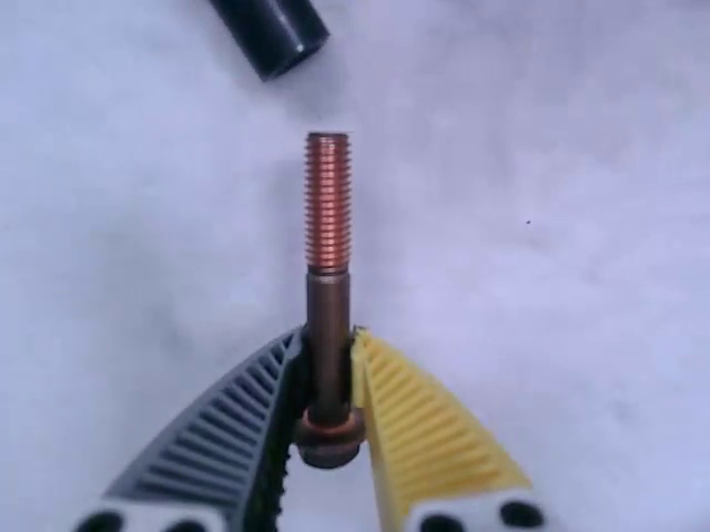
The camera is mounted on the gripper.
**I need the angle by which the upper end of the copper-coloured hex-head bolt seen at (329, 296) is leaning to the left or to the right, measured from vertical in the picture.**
2° left

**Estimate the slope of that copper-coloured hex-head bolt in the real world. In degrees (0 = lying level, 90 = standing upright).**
6°

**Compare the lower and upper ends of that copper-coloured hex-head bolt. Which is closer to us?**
Upper

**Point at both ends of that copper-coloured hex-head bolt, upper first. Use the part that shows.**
(324, 133) and (333, 468)

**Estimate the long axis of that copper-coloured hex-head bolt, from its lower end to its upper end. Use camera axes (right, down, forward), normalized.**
[-0.01, -0.96, -0.29]

